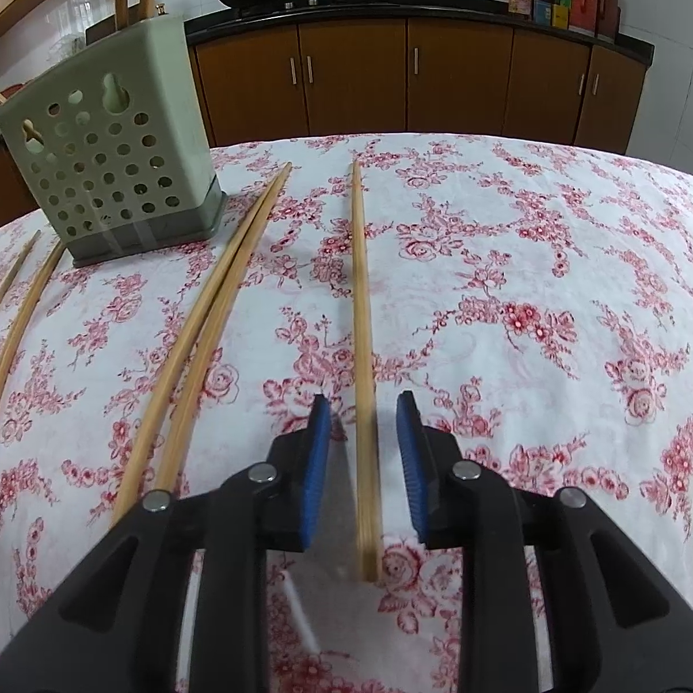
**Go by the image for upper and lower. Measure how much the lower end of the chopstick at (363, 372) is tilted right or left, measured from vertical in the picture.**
Right by 2°

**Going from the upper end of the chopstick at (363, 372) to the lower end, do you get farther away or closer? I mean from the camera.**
Closer

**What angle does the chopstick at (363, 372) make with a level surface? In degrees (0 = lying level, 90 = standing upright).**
0°

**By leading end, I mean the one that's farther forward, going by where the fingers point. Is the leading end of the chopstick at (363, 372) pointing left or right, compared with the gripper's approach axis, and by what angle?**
Left by 2°

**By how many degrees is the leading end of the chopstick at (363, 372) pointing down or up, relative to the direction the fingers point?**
Up by 35°

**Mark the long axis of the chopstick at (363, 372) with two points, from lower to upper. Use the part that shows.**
(372, 582) and (355, 159)

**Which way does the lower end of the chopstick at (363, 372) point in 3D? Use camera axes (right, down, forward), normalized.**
(0.00, 0.81, -0.58)

